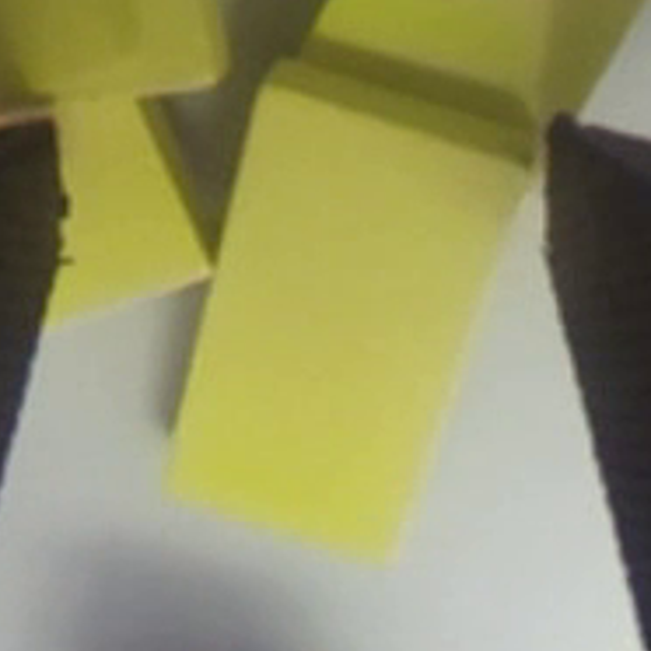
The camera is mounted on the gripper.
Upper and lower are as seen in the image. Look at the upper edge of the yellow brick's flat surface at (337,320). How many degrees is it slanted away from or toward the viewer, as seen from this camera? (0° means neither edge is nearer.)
24° toward

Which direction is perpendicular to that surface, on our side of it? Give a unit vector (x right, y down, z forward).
x=-0.12, y=0.41, z=-0.90

